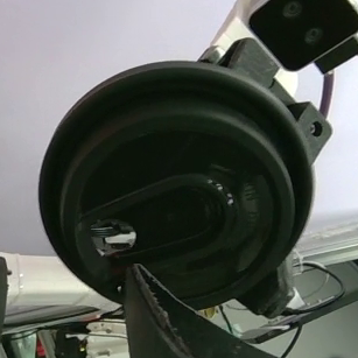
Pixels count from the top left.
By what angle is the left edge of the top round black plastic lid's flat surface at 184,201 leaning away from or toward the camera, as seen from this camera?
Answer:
3 degrees toward
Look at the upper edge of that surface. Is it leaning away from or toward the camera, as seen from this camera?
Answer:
Toward
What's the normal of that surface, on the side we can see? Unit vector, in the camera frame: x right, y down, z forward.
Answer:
x=0.04, y=0.43, z=-0.90
